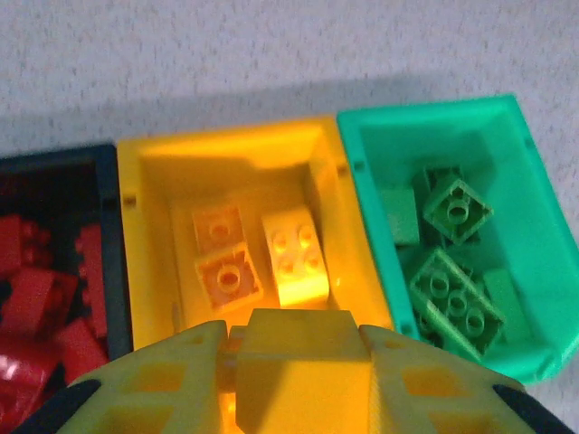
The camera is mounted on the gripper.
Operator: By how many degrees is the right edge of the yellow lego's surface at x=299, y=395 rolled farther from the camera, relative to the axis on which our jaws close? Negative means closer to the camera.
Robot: 1
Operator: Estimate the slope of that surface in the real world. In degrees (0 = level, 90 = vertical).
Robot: 28 degrees
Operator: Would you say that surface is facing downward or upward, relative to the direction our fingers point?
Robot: upward
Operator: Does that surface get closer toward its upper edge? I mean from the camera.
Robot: yes
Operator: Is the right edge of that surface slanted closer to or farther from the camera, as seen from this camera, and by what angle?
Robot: 1 degree farther from the camera
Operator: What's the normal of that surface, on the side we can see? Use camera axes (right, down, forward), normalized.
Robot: (0.00, 0.18, -0.98)
